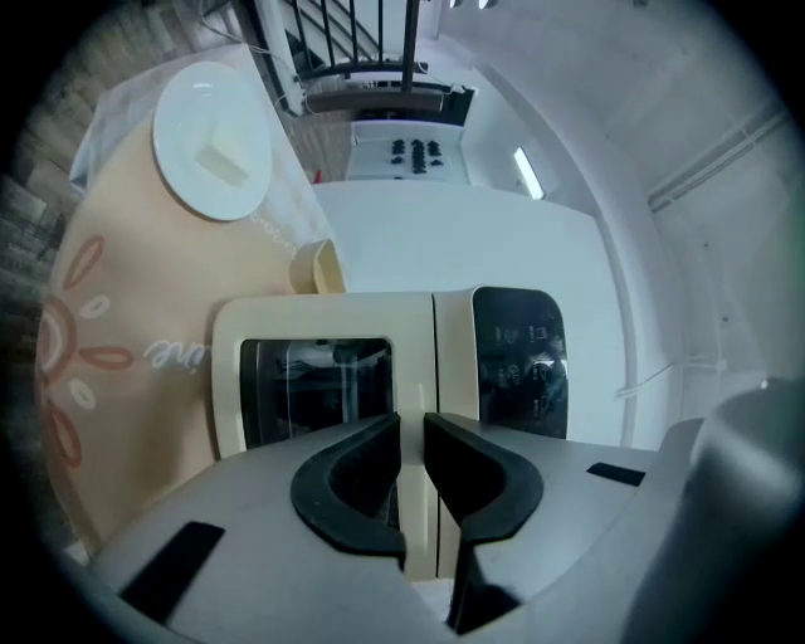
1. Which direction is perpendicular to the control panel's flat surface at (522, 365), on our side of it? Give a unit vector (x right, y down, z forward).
x=0.06, y=-0.15, z=-0.99
